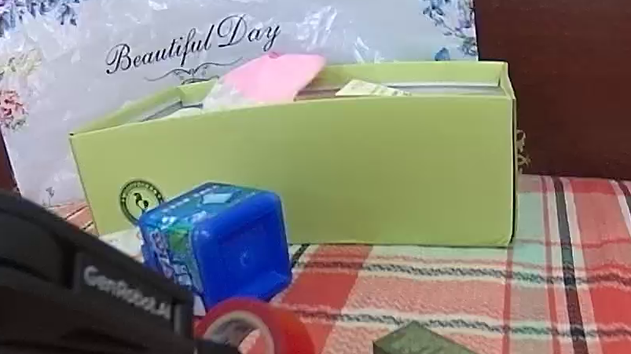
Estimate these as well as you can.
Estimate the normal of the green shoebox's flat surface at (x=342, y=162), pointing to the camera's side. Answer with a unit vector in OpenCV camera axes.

[-0.27, 0.35, -0.90]

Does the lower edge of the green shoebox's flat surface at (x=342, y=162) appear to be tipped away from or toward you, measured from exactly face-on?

away

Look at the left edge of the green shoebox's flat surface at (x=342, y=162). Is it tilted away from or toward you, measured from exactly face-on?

away

